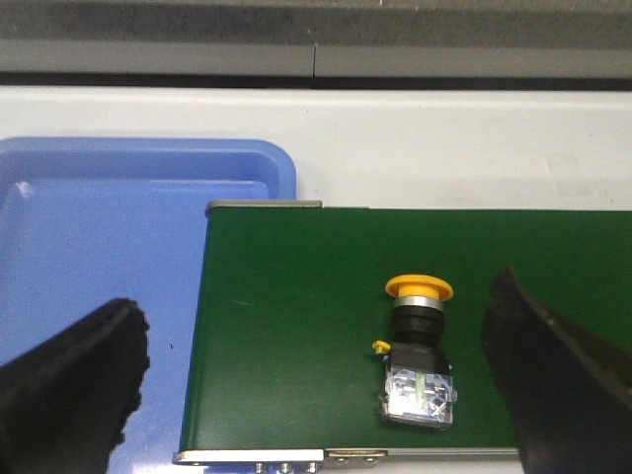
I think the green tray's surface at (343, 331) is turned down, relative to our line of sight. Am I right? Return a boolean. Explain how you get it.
Normal (right, down, forward): x=0.02, y=-0.46, z=-0.89
Result: False
